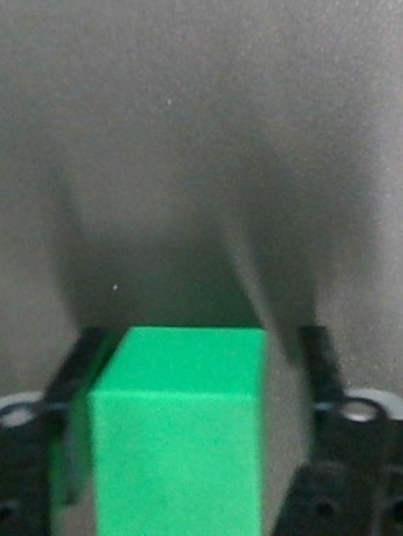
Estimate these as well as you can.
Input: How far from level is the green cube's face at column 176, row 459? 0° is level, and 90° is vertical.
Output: 5°
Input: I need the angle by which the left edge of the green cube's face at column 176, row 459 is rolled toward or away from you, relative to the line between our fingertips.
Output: 3° away from me
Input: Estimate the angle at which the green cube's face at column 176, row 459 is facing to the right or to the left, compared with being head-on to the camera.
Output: 10° to the left
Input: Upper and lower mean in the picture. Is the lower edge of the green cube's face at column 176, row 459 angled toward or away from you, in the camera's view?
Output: Away from me
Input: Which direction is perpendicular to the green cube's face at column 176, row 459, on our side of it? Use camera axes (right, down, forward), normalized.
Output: (-0.13, 0.22, -0.97)
